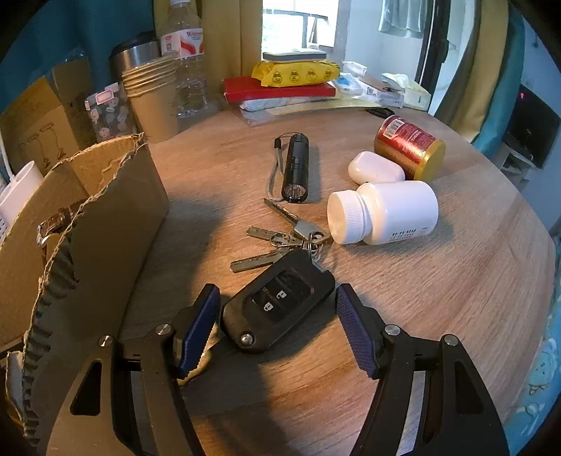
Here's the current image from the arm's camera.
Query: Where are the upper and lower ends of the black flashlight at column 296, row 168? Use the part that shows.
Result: column 299, row 133 and column 294, row 203
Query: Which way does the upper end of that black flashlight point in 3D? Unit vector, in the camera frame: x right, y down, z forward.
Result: [0.10, -0.83, 0.54]
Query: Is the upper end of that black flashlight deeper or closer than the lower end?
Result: Deeper
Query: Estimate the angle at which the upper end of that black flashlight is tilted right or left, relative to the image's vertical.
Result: 4° right
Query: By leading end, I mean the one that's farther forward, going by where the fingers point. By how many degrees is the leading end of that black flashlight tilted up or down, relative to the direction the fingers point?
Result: 43° up
